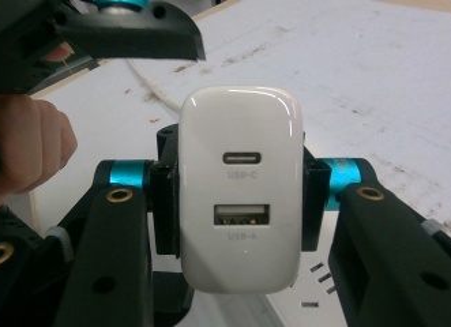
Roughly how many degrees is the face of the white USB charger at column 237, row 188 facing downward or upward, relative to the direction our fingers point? Upward by 12 degrees
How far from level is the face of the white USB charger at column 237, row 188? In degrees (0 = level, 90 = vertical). 53 degrees
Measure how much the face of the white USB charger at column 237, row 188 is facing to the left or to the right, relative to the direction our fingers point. To the left by 1 degree
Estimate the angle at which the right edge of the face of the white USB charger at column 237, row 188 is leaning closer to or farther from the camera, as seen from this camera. Farther from the camera by 6 degrees
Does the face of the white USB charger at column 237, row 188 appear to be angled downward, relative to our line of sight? Yes
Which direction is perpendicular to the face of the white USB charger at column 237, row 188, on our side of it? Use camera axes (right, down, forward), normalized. (0.06, 0.11, -0.99)
